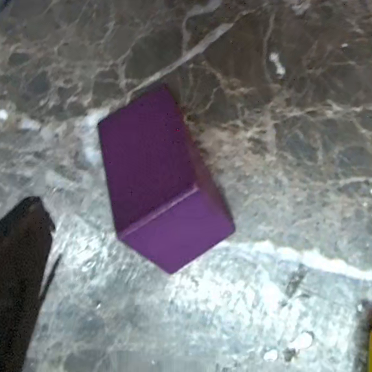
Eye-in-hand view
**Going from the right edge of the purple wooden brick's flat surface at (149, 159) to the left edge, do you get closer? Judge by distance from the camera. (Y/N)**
N

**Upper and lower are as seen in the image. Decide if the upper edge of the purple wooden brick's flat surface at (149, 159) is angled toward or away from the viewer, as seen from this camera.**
away

